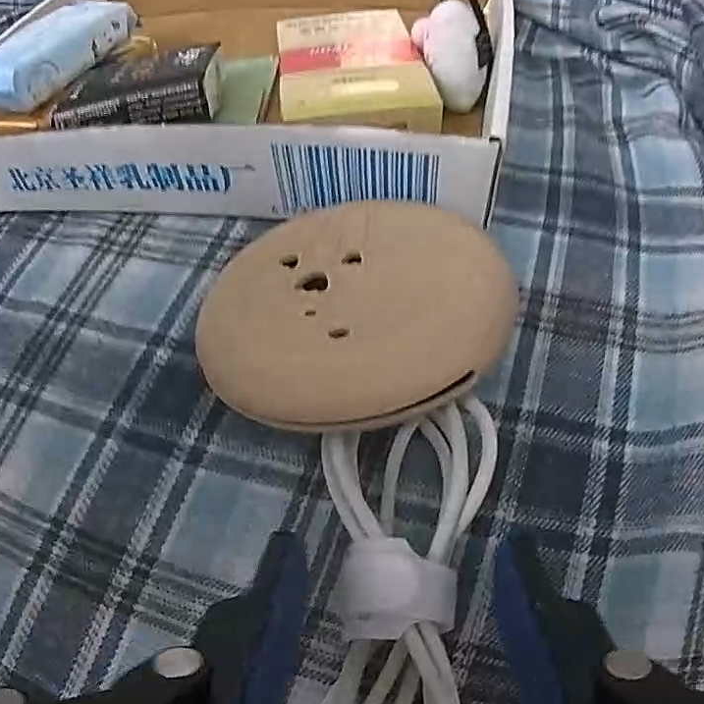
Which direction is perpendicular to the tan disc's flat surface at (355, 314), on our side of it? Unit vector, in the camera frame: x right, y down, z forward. x=-0.18, y=-0.66, z=-0.73
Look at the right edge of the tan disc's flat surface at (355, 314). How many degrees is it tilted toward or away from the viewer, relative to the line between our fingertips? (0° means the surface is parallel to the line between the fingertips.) Toward by 7 degrees.
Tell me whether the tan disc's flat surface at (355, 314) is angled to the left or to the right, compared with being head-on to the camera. Left.
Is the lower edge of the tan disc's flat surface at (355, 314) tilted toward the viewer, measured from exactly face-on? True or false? True.
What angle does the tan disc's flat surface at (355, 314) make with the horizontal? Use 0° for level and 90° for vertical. 10 degrees.
